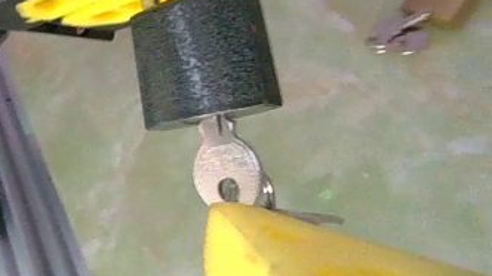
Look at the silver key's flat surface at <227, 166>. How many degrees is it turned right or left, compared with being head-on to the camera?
35° left
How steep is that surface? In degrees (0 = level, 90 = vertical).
23°
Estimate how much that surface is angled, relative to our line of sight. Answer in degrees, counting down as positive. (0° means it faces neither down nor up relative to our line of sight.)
4
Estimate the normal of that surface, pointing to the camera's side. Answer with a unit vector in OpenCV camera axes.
(-0.55, 0.03, -0.83)
